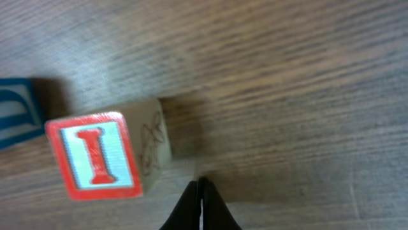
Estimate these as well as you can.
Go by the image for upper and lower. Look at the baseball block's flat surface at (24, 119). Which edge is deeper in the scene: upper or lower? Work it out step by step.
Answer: Normal (right, down, forward): (0.97, -0.17, -0.17)
Result: the upper edge
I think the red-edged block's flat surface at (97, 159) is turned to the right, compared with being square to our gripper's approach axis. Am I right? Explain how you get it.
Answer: Normal (right, down, forward): (-0.15, 0.24, -0.96)
Fingers: (0.00, -0.42, 0.91)
Result: no
